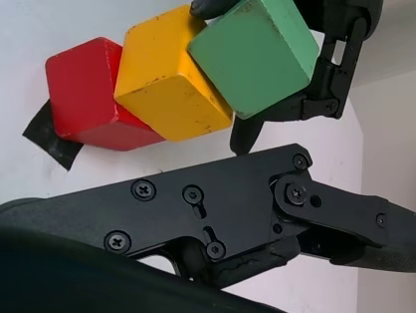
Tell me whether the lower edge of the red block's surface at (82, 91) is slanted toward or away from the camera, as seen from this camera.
toward the camera
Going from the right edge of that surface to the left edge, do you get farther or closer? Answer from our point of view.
farther
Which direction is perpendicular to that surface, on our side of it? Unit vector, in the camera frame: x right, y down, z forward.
x=-0.57, y=-0.11, z=-0.81
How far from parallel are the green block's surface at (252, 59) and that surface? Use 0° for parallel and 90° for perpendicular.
49 degrees
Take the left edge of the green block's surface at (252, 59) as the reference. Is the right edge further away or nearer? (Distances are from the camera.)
nearer
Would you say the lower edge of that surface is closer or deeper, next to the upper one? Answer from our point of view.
deeper
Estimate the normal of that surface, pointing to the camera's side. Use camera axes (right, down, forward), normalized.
x=-0.23, y=0.64, z=-0.73
